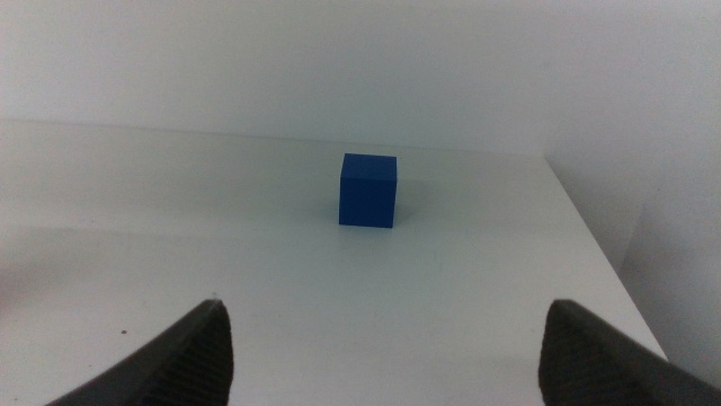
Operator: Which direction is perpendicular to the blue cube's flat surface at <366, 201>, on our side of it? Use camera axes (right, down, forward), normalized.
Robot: x=-0.04, y=0.53, z=-0.85
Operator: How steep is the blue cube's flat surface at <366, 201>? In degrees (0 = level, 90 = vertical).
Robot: 87°
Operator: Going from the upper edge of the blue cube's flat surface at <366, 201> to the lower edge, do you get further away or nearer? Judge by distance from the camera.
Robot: Further away
